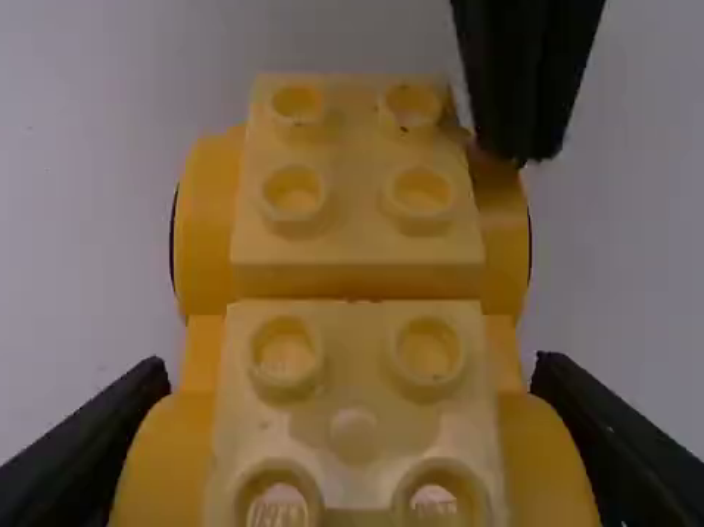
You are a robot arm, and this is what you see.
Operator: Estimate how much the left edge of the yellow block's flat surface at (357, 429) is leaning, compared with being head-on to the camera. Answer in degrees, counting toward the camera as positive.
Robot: 3
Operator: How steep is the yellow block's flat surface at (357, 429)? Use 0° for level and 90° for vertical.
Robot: 2°.
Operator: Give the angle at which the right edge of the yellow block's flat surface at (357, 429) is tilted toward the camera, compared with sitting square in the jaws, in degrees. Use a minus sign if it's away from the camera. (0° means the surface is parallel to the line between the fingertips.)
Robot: -3
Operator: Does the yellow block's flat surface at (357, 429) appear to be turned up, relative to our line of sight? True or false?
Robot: True.
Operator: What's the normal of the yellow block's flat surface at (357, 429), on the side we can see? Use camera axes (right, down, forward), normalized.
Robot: (0.04, -0.50, -0.86)
